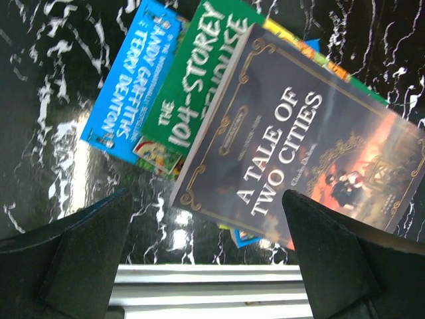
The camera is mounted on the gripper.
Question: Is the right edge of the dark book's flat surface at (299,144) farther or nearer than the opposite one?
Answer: Farther.

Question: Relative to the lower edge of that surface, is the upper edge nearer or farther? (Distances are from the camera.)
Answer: Nearer.

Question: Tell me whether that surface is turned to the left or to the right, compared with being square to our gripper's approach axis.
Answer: To the right.

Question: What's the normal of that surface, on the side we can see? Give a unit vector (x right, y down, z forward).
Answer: [0.21, 0.21, -0.95]

